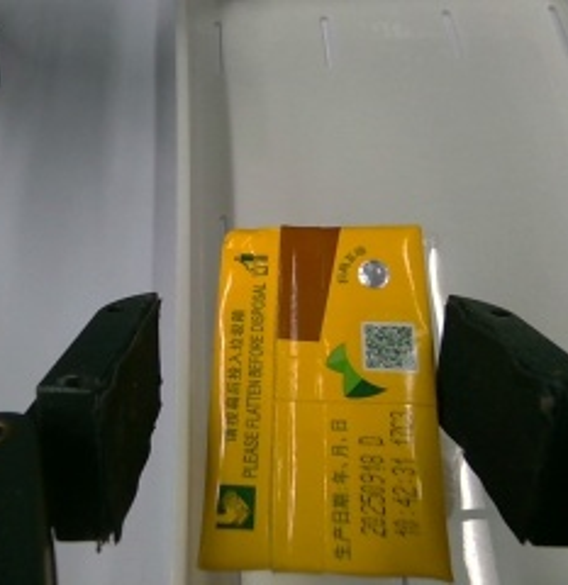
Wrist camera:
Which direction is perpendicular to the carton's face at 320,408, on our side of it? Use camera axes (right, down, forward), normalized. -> x=0.02, y=-0.41, z=-0.91
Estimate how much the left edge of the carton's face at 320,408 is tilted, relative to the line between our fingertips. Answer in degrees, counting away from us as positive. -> 3
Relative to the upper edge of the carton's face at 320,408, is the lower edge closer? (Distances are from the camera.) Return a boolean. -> True
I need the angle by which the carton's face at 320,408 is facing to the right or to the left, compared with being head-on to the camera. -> 5° right.
